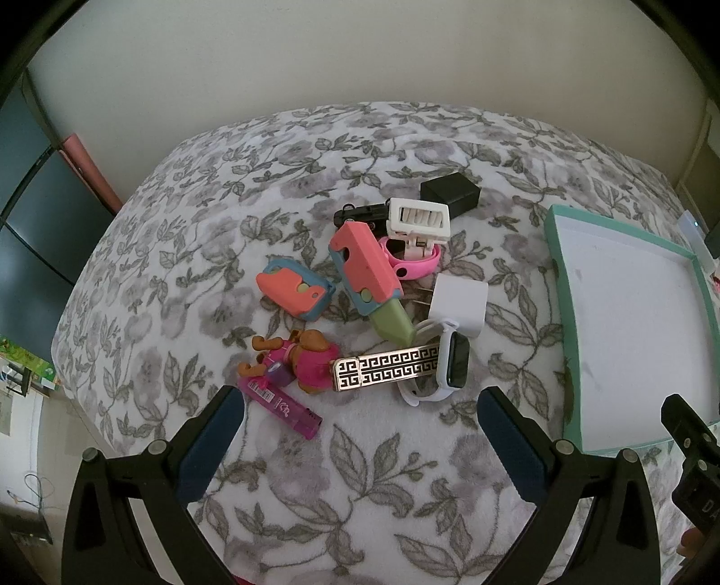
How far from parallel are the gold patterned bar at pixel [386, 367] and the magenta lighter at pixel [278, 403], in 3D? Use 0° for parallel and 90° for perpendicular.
48°.
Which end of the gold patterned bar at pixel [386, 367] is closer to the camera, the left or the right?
The left end.
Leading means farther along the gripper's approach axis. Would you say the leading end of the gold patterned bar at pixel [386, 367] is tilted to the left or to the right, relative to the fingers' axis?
To the right.
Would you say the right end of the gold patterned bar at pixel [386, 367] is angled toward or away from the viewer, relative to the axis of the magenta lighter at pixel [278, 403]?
Away from the viewer.
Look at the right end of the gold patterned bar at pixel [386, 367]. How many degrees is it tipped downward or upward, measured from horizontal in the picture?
Upward by 12°.
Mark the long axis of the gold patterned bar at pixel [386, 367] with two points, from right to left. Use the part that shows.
[441, 355] and [331, 378]
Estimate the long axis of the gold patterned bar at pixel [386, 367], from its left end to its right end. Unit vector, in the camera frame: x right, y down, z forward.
[0.95, -0.11, 0.29]
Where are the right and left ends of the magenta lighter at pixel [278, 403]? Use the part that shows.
[318, 430] and [239, 374]
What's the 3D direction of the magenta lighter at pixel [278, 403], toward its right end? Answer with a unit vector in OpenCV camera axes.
[0.86, 0.38, -0.35]
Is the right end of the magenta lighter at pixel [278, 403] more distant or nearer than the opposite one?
Nearer.
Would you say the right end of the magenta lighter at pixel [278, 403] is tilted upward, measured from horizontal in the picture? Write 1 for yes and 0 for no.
0
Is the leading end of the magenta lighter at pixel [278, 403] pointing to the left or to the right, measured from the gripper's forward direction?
To the left.
